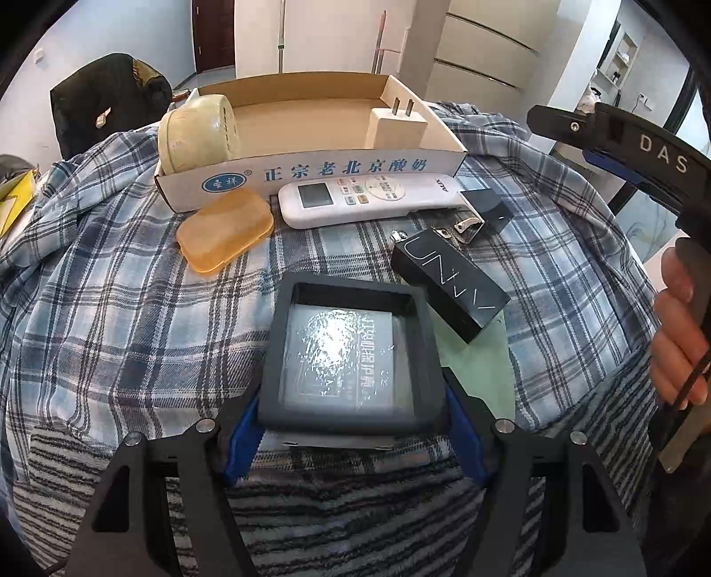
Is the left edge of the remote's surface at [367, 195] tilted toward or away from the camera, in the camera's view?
toward
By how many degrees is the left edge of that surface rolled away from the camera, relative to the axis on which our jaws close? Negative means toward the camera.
-7
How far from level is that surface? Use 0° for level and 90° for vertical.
2°
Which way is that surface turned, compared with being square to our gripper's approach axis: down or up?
up
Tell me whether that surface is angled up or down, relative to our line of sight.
up
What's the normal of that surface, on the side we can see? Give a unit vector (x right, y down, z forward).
x=0.14, y=-0.48, z=-0.86
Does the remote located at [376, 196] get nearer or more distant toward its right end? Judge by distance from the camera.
more distant
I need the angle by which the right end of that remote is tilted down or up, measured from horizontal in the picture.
6° up
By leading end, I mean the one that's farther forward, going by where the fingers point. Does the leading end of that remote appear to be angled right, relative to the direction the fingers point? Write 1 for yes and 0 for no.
1
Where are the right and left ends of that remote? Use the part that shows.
[472, 190] and [280, 211]
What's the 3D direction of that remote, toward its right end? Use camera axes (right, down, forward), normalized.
x=0.94, y=-0.22, z=0.26
